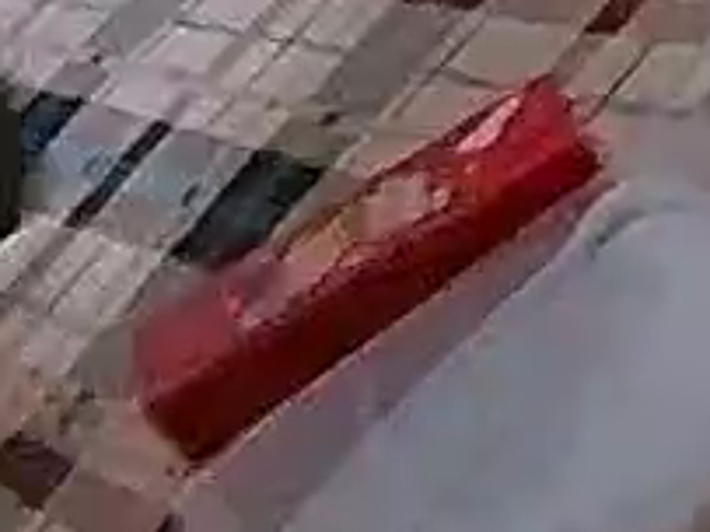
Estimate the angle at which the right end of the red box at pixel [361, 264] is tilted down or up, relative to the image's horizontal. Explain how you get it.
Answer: Ends: right [582, 120]; left [143, 411]
Result: 34° up
